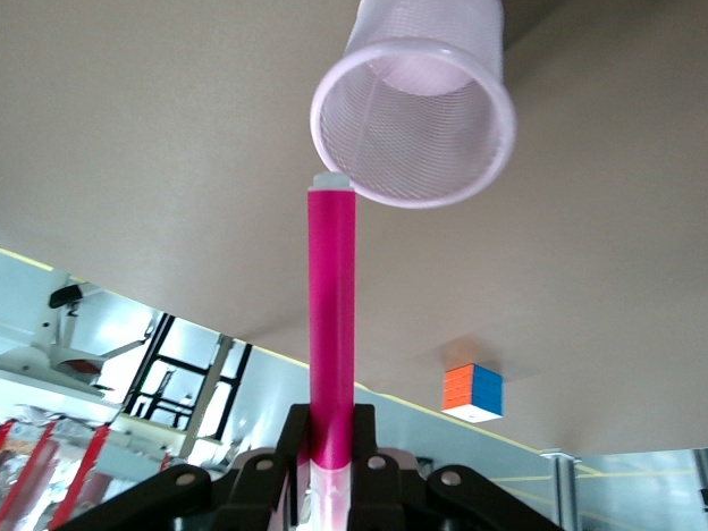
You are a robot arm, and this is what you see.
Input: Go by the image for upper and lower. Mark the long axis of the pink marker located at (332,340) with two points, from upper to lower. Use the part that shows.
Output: (335,173) and (329,530)
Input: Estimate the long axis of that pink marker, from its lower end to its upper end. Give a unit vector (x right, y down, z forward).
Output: [0.02, -0.99, -0.15]
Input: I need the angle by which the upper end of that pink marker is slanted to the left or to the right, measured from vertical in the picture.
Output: 1 degree right
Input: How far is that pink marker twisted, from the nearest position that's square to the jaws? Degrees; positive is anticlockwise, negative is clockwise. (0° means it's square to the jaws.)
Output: -3
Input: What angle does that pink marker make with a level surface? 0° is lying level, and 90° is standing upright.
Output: 48 degrees
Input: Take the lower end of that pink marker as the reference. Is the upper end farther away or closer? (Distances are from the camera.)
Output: closer
